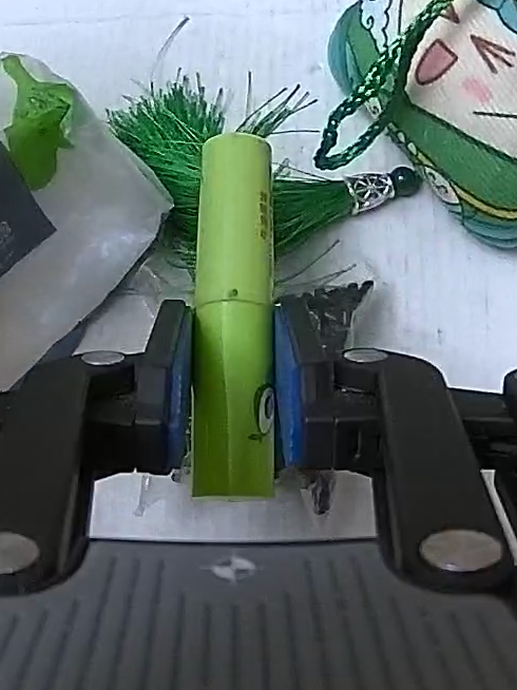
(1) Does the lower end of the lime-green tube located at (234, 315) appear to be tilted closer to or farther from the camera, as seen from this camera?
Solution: Closer to the camera
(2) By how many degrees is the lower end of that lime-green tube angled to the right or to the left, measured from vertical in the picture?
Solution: To the left by 1°
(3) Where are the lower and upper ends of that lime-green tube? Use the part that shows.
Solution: (231, 498) and (237, 131)
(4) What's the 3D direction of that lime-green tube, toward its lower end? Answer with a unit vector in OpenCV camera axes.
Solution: (0.00, 0.95, -0.32)
